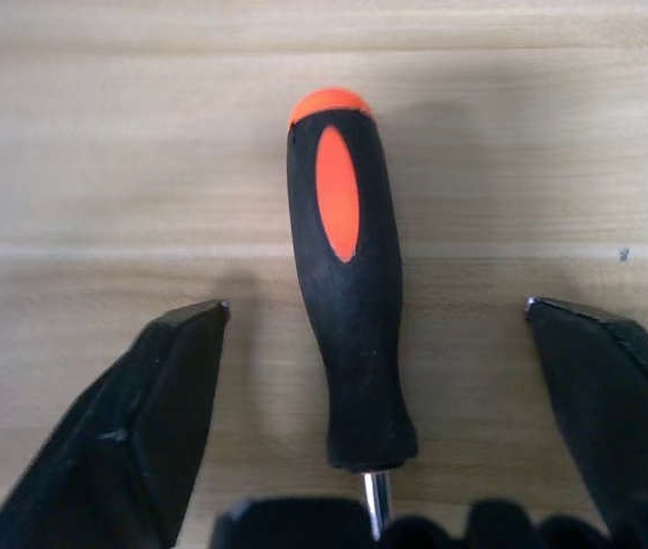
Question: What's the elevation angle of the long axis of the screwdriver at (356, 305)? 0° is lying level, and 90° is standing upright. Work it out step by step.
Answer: Ends: upper (328, 88); lower (386, 537)
Axis, lower to upper (right, down, forward): [-0.11, -0.98, 0.18]
Up: [-0.09, -0.32, -0.94]
Result: 9 degrees

